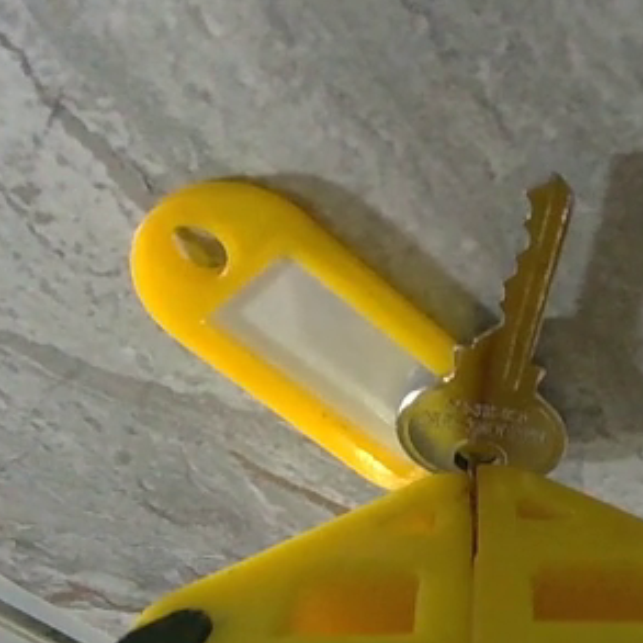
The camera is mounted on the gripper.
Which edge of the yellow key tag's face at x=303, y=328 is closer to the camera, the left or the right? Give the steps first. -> Normal (right, down, forward): x=-0.21, y=0.67, z=-0.72
Result: Right.
